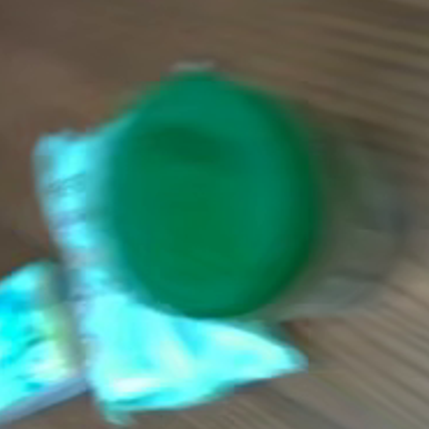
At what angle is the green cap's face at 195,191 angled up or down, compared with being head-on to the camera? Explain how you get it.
Normal (right, down, forward): x=-0.59, y=-0.07, z=-0.80
Result: 7 degrees up.
